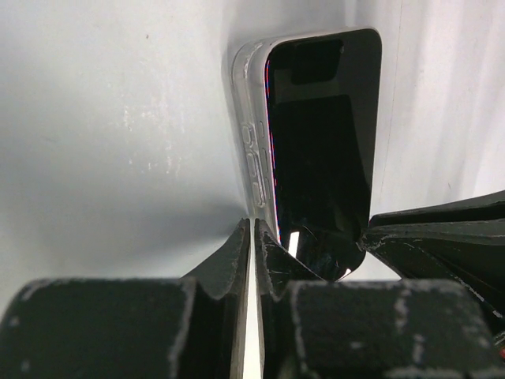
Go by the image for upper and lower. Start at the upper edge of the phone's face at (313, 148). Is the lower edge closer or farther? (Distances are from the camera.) farther
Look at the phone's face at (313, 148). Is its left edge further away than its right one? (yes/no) no
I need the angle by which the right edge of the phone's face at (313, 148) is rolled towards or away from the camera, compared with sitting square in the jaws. away by 36 degrees
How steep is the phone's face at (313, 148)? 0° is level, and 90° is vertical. 2 degrees
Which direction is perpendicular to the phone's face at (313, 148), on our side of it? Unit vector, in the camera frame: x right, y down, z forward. x=0.59, y=0.26, z=-0.76
